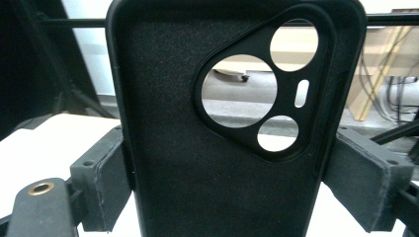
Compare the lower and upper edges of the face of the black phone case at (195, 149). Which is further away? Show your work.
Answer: Normal (right, down, forward): [0.03, 0.38, -0.93]
Result: Lower
